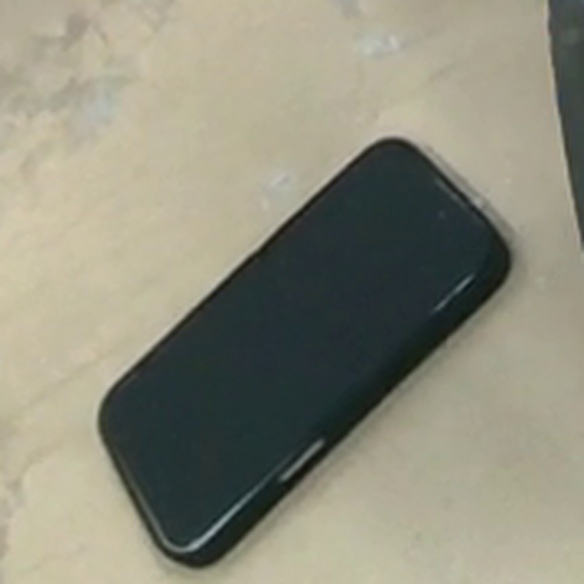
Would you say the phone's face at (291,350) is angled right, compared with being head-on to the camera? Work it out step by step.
Normal (right, down, forward): [-0.46, -0.41, -0.79]
Result: nope

